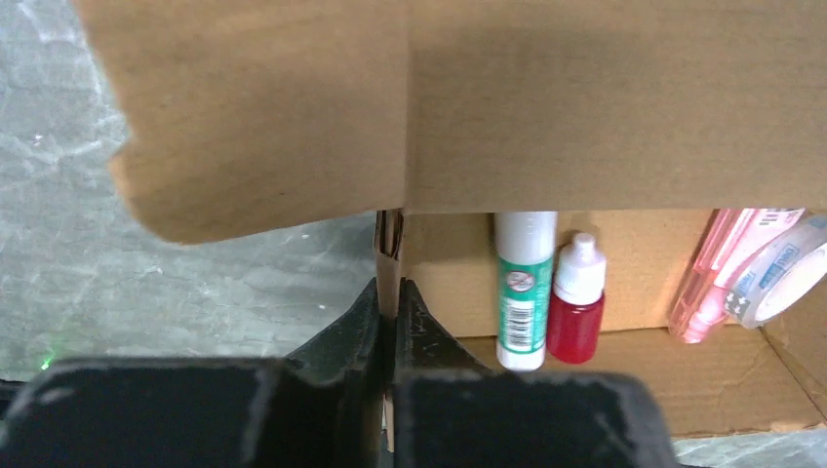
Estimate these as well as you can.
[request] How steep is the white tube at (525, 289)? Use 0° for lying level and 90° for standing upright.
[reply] 3 deg
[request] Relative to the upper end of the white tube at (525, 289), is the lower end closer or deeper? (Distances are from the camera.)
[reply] Deeper
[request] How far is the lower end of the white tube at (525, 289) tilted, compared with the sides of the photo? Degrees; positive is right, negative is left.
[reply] -3
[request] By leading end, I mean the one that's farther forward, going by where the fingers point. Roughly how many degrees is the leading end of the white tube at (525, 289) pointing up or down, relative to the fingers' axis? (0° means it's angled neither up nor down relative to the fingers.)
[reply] 72 deg up
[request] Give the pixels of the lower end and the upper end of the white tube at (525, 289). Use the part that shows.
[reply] (521, 371) and (528, 211)
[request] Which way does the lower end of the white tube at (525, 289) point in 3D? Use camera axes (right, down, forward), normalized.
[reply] (0.11, 0.84, 0.54)
